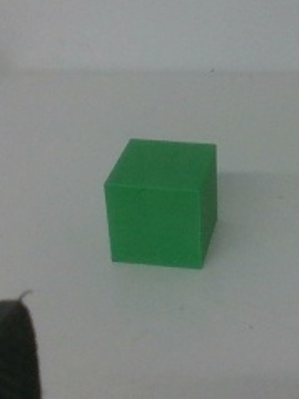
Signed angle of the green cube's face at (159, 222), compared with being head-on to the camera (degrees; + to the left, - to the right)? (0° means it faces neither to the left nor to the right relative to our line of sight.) 14
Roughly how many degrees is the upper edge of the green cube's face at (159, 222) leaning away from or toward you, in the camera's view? 36° toward
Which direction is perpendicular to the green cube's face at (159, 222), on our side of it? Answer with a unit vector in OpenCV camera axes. (-0.21, 0.55, -0.81)
